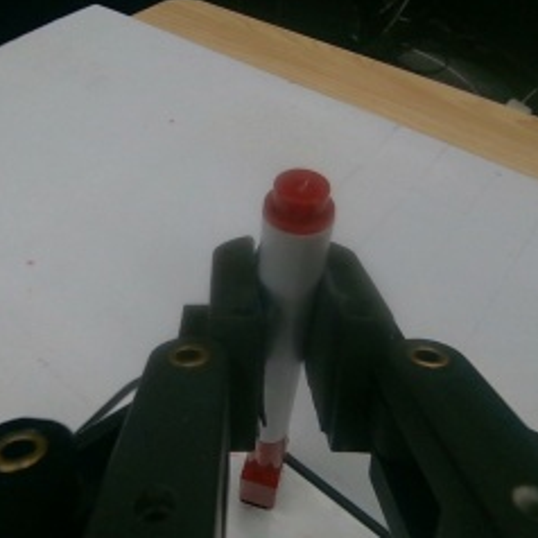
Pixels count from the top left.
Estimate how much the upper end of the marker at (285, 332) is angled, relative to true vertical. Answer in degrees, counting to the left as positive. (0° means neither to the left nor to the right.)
1
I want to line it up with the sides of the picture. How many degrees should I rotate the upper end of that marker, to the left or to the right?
turn it to the left by 7 degrees
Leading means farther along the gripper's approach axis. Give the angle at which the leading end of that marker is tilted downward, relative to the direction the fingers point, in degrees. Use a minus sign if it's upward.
73
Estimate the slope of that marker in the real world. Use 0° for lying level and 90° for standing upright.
75 degrees
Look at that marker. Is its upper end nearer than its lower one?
yes
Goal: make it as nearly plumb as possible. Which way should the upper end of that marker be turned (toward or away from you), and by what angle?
turn it toward me by 15 degrees
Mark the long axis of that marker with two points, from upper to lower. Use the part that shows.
(304, 170) and (264, 507)
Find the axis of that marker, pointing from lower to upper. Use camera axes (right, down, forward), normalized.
[0.07, -0.82, -0.57]
